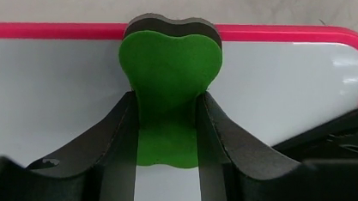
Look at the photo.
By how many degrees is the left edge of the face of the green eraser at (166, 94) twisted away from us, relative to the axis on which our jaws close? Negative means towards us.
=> -2
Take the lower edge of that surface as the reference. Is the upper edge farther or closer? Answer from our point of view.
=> Closer.
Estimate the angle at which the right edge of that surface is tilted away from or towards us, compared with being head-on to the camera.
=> 1 degree away.
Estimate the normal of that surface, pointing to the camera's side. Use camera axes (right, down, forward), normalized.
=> x=0.04, y=0.54, z=-0.84
